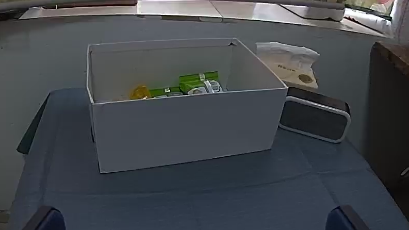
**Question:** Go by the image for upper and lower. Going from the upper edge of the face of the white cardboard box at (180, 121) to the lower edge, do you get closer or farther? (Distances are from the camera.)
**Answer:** Farther.

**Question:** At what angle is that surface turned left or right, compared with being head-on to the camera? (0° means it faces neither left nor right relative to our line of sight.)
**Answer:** 20 degrees right.

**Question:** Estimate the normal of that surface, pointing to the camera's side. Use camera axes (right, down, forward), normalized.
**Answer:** [0.34, 0.55, -0.76]

